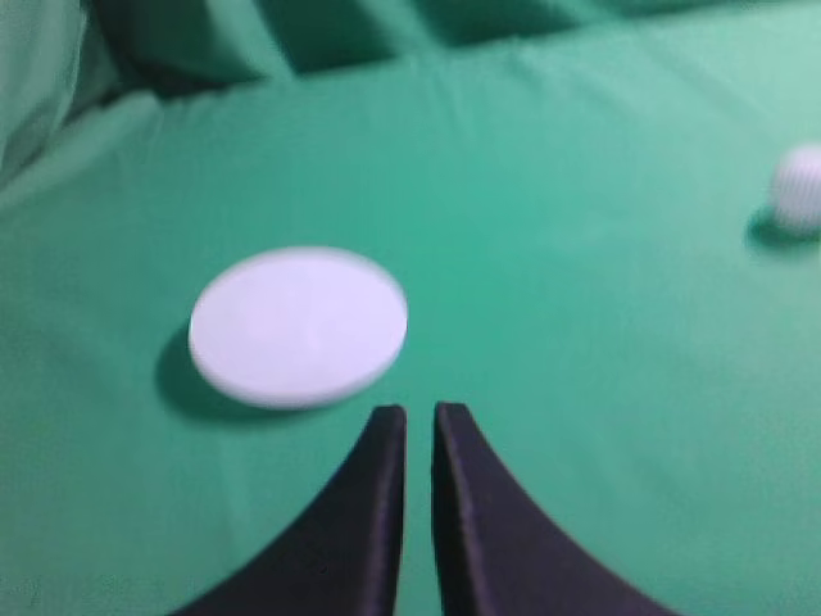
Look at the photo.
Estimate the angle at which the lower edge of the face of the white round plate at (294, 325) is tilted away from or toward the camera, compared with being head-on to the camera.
47° toward.

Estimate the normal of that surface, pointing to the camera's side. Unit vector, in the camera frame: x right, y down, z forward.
x=0.02, y=-0.74, z=-0.67

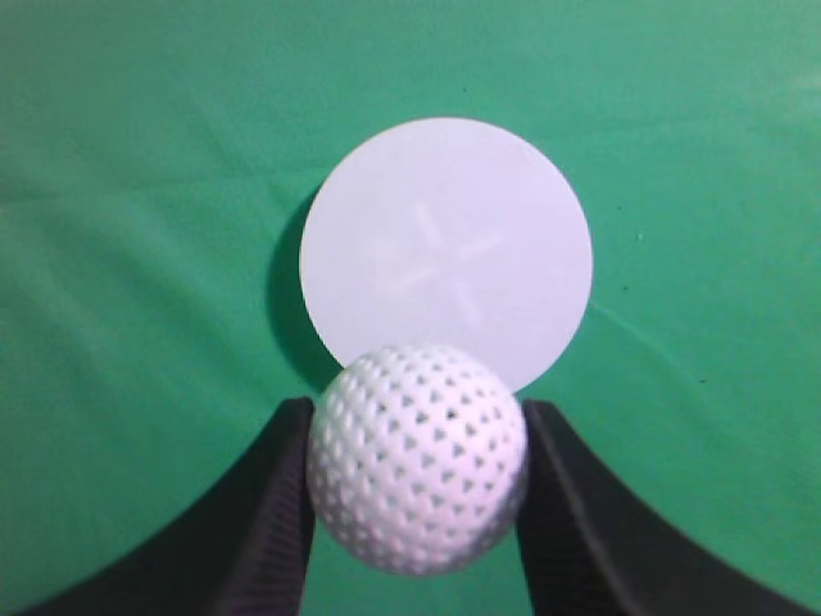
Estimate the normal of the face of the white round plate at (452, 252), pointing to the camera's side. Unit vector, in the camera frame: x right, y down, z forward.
x=-0.05, y=0.01, z=-1.00

